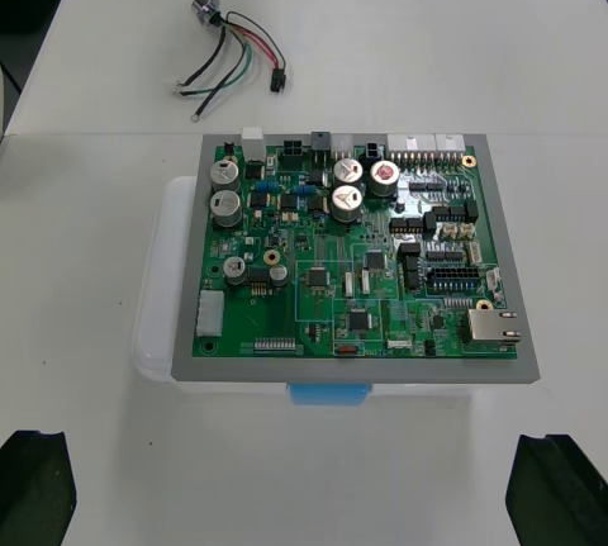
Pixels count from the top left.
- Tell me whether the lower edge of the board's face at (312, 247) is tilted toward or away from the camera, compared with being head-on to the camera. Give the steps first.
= Normal (right, down, forward): x=-0.01, y=-0.39, z=-0.92
Result: Toward.
